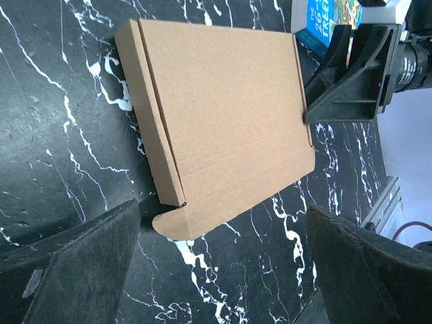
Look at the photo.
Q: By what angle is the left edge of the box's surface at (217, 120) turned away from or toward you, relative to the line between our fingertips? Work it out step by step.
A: Normal (right, down, forward): x=0.67, y=-0.06, z=-0.74
Line between the fingertips: x=1.00, y=0.00, z=-0.04
Result: Toward by 44 degrees.
